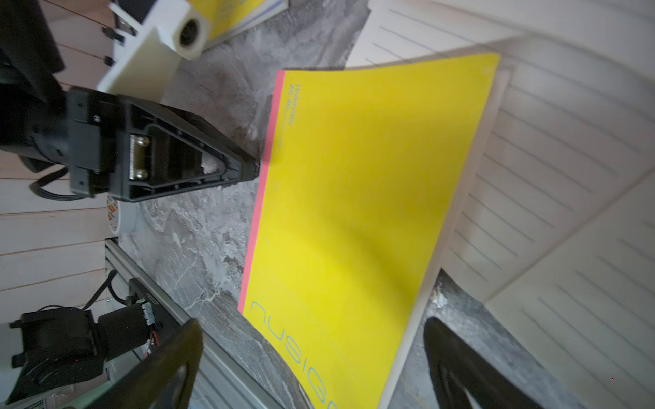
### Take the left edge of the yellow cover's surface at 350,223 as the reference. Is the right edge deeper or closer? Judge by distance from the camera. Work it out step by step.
Normal (right, down, forward): x=-0.57, y=0.07, z=-0.82
Result: Closer

